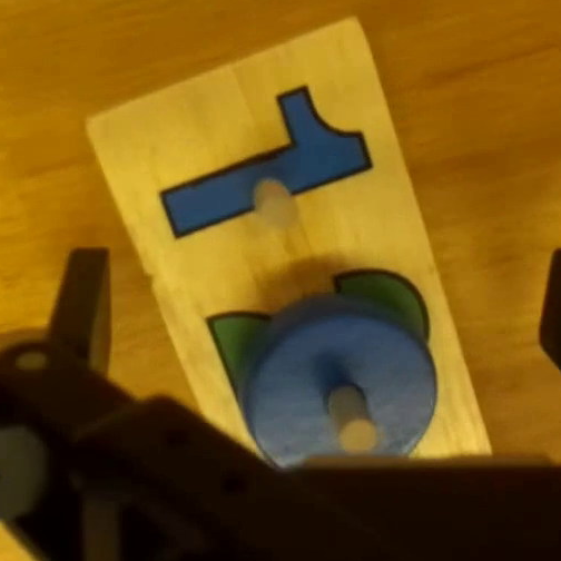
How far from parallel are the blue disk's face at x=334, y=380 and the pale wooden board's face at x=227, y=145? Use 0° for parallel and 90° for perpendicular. 2°
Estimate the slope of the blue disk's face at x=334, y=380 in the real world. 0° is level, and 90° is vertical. 3°
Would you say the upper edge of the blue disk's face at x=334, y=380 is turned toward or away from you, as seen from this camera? toward
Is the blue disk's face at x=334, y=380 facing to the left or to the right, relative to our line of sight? right
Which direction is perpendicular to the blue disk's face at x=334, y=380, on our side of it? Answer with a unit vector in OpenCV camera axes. x=0.13, y=0.32, z=-0.94
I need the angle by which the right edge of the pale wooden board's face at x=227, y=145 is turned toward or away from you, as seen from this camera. away by 5°
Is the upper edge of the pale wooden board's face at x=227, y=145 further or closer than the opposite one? closer
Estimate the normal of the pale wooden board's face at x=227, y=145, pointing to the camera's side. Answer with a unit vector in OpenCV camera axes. x=0.15, y=0.34, z=-0.93
